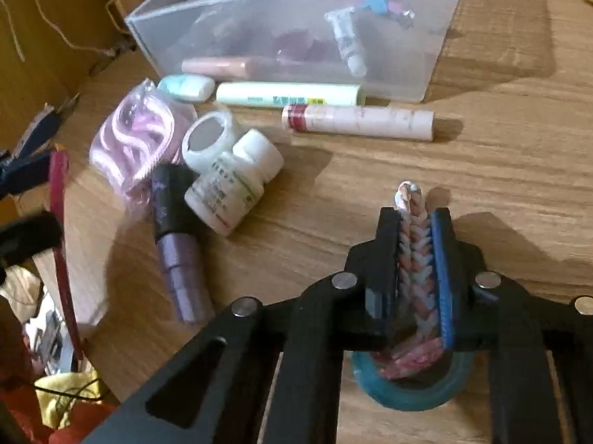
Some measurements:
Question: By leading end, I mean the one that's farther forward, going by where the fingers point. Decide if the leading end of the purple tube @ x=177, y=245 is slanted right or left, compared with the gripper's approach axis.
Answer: Left

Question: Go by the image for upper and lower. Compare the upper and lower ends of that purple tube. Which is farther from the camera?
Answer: Upper

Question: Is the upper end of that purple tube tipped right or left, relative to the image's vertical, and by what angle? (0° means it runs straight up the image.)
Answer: 11° left

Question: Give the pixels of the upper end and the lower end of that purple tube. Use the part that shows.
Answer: x=167, y=163 and x=198, y=324

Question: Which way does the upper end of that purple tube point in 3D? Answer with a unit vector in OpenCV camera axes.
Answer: (-0.33, -0.86, 0.40)

